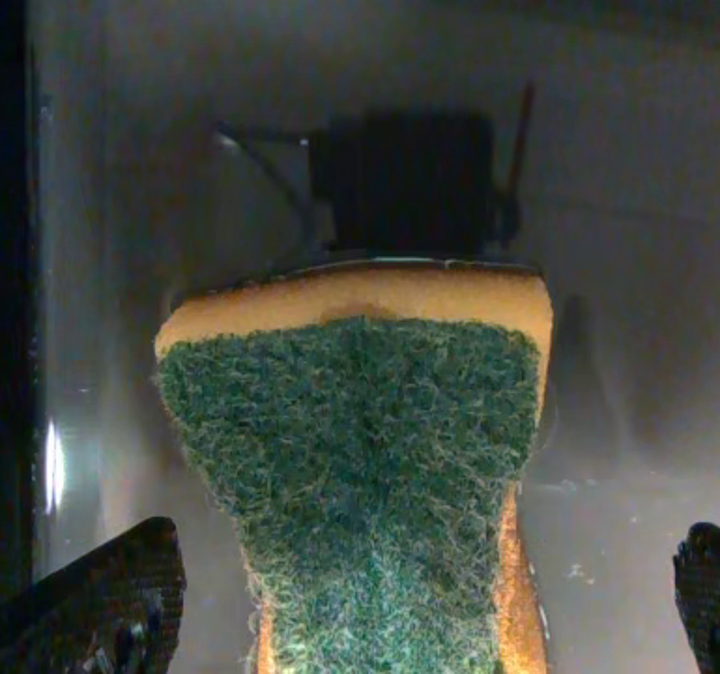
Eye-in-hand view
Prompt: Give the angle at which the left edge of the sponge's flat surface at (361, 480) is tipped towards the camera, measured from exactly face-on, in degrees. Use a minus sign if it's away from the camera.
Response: -6

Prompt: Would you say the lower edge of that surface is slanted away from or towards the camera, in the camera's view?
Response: away from the camera

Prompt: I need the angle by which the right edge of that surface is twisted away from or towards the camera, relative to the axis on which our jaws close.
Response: 0°

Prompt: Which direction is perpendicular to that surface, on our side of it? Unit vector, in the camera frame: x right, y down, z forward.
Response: [-0.11, 0.20, -0.97]

